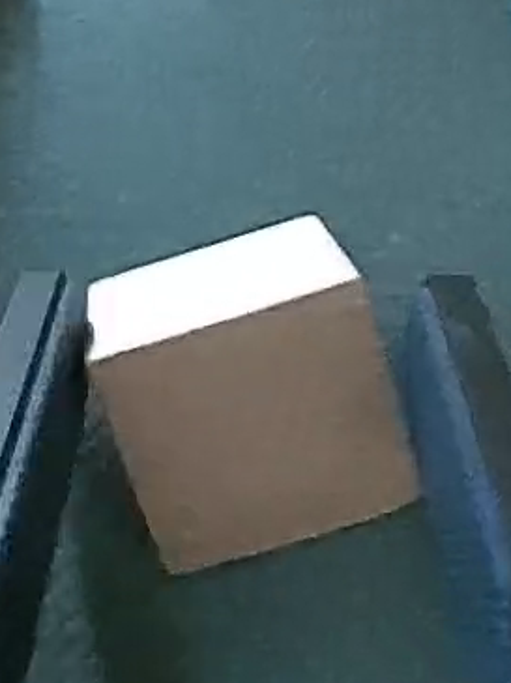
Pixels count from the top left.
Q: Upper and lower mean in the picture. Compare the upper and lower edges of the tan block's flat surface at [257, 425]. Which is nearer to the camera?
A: Upper
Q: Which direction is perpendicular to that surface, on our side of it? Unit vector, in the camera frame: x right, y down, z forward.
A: (0.12, 0.33, -0.94)
